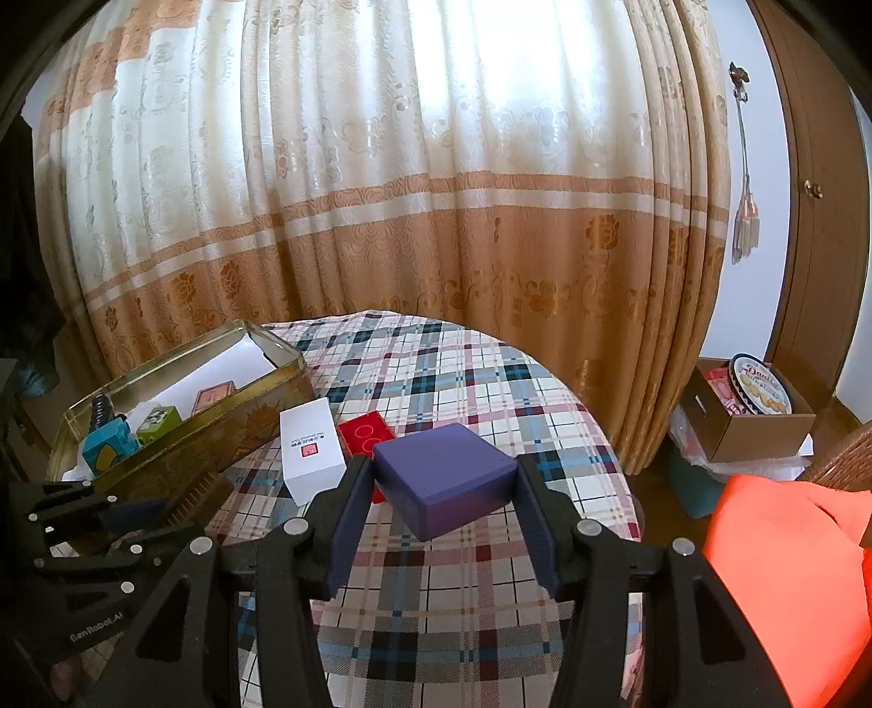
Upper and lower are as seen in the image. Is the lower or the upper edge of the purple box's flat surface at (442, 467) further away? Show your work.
Normal (right, down, forward): x=0.00, y=-0.95, z=-0.30
Result: The upper edge.
